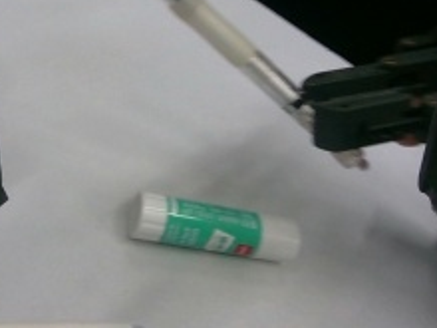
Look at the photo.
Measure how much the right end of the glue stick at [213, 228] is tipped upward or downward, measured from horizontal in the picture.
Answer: 10 deg down
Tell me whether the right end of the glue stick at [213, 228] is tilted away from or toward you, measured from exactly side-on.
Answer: away
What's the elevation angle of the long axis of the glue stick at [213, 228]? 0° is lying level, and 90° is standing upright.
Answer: 0 deg
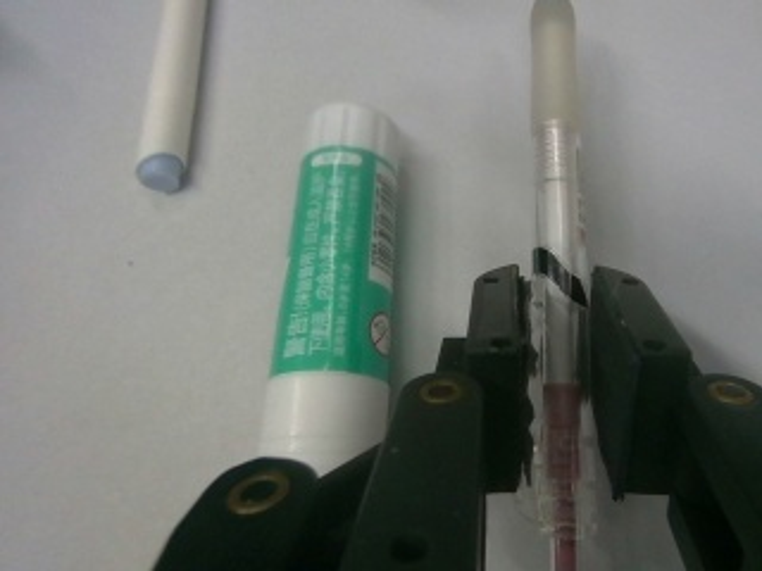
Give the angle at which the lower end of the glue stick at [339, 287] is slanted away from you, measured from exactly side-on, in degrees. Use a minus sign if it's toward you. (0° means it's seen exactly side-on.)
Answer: -26
